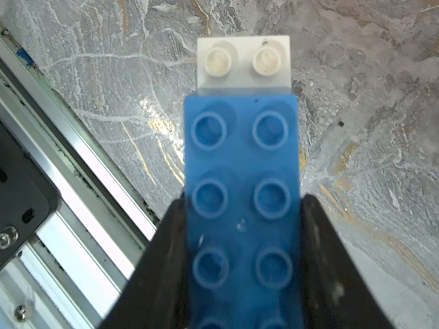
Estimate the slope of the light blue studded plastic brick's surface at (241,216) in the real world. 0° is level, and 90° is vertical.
6°

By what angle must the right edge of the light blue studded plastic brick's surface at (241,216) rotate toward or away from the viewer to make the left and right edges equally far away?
0°

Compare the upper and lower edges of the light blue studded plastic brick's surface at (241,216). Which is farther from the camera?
Lower

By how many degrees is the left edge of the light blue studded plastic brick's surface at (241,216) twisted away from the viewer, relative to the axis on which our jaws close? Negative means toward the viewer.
-1

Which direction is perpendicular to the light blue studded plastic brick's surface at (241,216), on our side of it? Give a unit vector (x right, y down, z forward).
x=-0.07, y=0.25, z=-0.97

